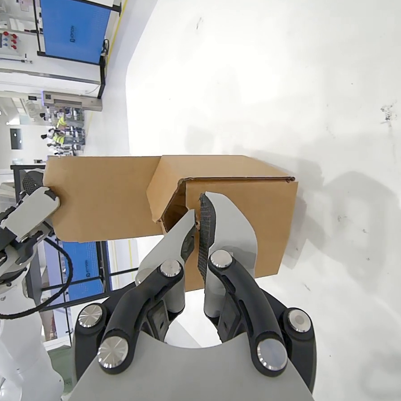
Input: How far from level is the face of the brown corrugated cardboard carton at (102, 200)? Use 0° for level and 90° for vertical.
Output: 68°
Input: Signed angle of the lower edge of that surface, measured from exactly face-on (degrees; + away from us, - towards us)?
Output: 20
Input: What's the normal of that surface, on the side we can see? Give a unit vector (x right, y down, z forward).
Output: x=0.15, y=0.33, z=-0.93
